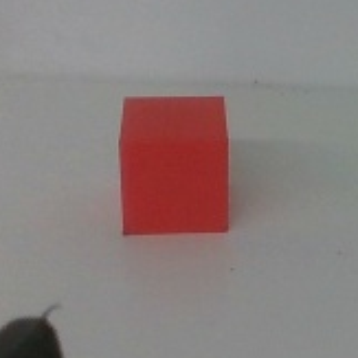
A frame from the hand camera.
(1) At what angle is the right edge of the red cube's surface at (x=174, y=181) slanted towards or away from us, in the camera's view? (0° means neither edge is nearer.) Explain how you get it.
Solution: Normal (right, down, forward): x=-0.03, y=0.50, z=-0.86
Result: 2° towards us
